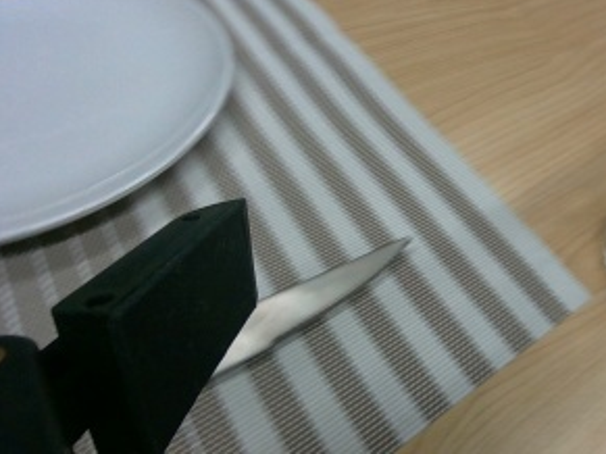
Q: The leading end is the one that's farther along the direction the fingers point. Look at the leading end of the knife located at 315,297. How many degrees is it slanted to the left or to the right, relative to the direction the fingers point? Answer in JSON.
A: {"direction": "right", "degrees": 54}
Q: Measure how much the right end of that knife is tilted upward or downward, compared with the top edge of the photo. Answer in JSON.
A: {"direction": "up", "degrees": 31}
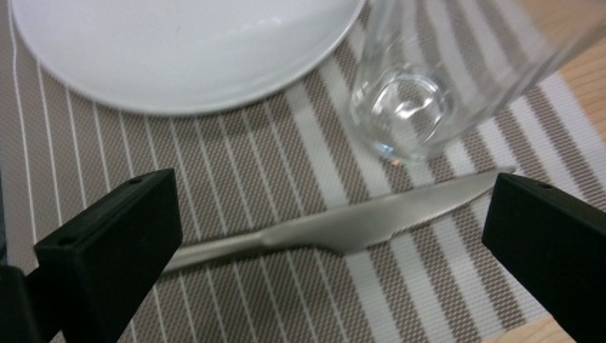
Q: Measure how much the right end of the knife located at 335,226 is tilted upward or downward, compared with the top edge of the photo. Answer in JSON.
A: {"direction": "up", "degrees": 13}
